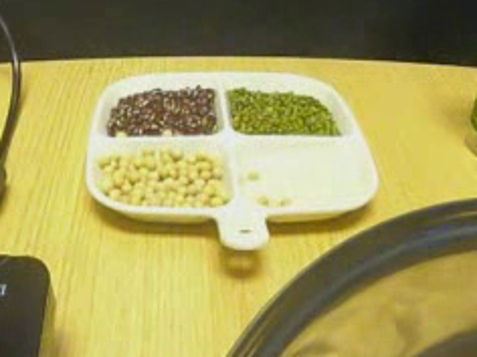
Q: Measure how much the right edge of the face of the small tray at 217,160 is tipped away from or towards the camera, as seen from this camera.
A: 2° away
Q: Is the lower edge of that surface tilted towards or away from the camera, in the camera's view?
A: Towards
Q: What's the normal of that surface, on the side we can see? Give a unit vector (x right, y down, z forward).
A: x=0.04, y=-0.79, z=-0.61
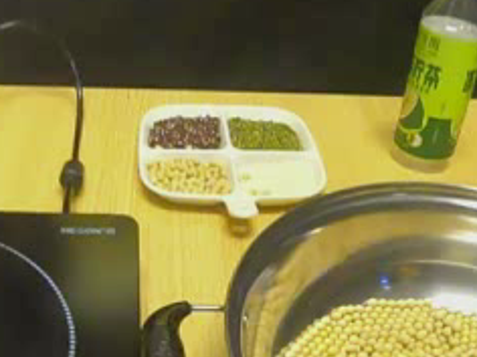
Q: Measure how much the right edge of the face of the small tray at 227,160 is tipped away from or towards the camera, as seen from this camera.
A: 7° away
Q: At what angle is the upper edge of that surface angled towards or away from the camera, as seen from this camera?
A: 55° away
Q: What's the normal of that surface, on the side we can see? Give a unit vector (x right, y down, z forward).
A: x=0.08, y=-0.80, z=-0.59
